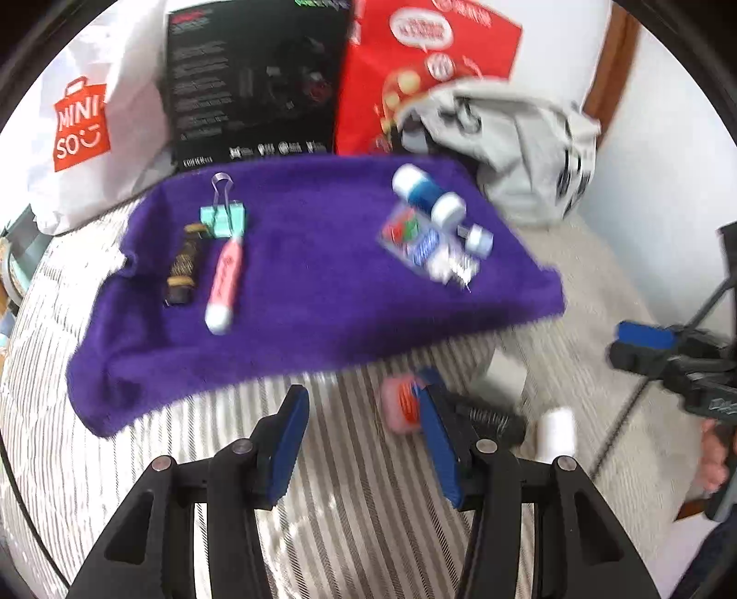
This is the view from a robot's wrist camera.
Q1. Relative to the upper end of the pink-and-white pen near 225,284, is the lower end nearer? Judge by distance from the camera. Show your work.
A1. Ends: lower 217,334; upper 235,235
Axis, upper to lower (right, down, forward): [0.16, 0.80, -0.58]
Result: yes

